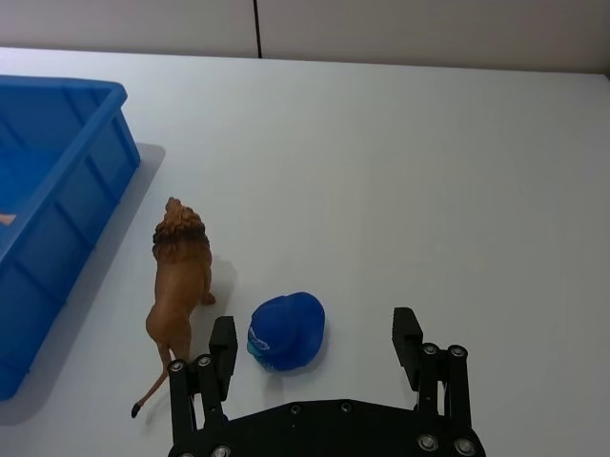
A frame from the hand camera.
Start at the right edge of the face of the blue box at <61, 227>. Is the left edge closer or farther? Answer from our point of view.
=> closer
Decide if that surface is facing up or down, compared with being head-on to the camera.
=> down
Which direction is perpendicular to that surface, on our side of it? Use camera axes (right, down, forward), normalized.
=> (0.99, 0.13, 0.03)
